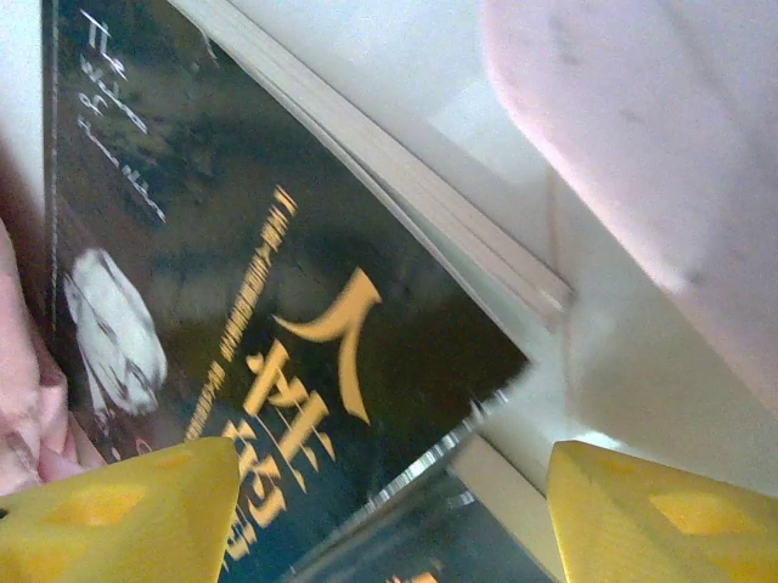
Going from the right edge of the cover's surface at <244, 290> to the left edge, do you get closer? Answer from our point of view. no
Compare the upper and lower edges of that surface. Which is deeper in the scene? the lower edge
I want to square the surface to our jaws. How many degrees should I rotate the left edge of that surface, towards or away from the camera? turn it 34° towards the camera
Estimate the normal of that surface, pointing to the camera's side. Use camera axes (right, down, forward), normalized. (-0.57, 0.33, -0.75)
